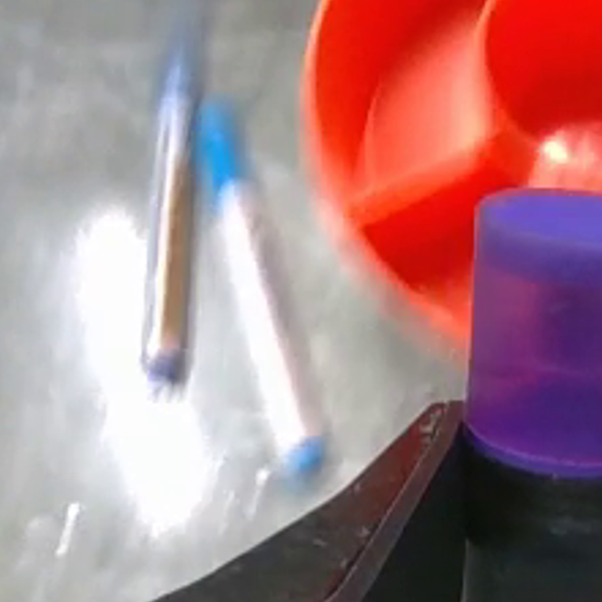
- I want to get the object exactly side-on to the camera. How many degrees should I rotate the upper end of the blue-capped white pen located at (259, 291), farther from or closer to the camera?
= Turn it closer to the camera by 12°
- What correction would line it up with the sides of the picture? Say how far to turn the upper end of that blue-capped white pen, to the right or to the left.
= Turn it to the right by 15°
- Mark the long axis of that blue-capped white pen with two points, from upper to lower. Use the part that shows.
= (207, 101) and (309, 476)
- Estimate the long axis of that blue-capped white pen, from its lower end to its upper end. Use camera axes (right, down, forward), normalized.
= x=-0.25, y=-0.95, z=0.19
